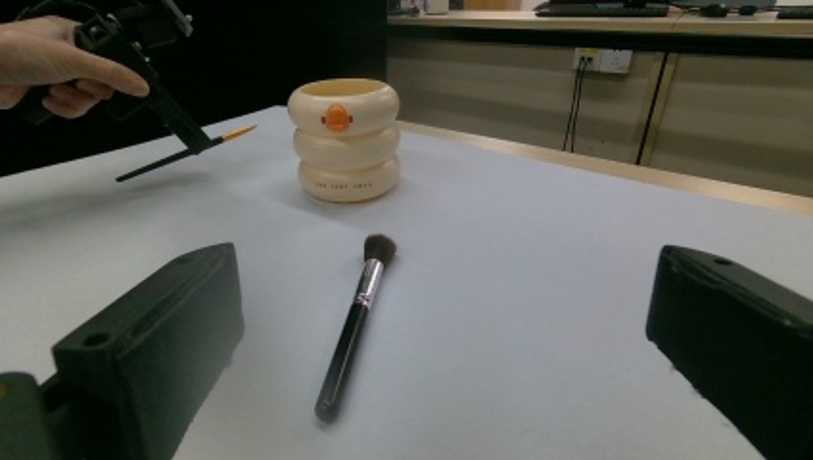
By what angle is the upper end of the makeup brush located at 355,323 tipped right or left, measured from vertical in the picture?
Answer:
19 degrees right
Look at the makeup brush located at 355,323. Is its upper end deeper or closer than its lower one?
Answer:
deeper
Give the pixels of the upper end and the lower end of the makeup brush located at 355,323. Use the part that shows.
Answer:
385,235 and 321,420
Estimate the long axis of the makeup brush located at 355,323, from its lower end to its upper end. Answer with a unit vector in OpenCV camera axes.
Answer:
(0.14, -0.53, 0.84)
